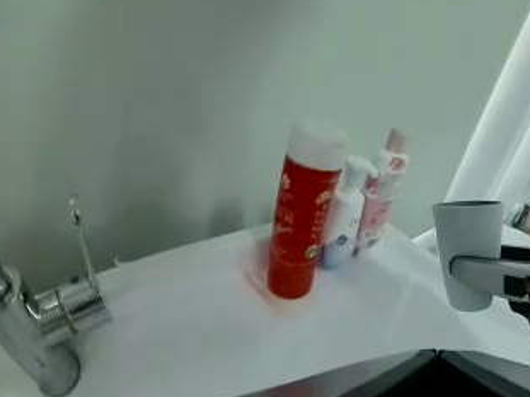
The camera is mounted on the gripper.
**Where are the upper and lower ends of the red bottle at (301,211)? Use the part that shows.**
(321,126) and (288,299)

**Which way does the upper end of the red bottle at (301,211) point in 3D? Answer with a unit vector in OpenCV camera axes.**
(0.11, -0.88, -0.47)

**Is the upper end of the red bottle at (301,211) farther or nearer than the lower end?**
nearer

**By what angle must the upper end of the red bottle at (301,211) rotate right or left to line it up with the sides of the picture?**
turn it left by 11 deg

